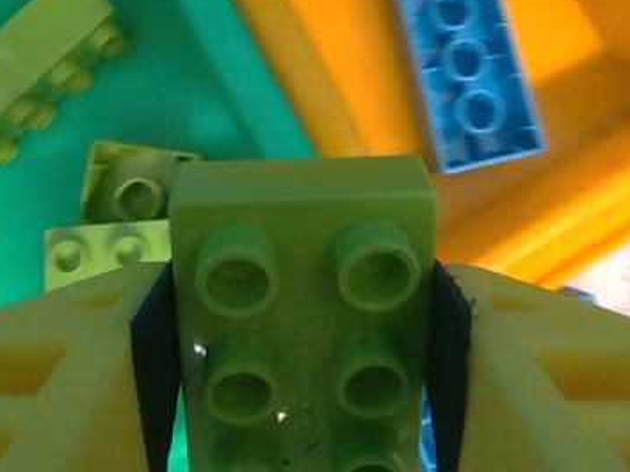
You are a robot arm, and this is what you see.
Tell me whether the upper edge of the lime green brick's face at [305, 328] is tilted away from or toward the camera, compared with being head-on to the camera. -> toward
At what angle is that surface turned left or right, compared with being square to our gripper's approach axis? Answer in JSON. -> {"direction": "right", "degrees": 2}
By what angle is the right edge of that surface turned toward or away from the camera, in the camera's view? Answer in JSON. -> {"direction": "away", "degrees": 1}
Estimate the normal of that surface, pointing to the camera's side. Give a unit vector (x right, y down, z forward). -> x=0.03, y=0.51, z=-0.86
